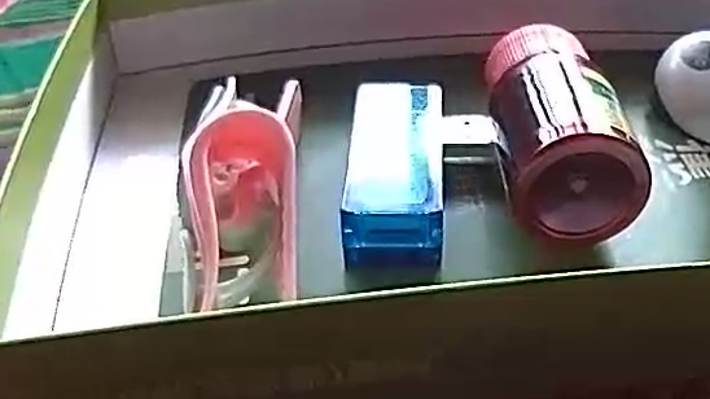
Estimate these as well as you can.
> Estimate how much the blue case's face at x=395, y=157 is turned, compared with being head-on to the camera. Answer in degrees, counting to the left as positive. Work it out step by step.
Normal (right, down, forward): [-0.06, -0.76, -0.65]
Result: 2
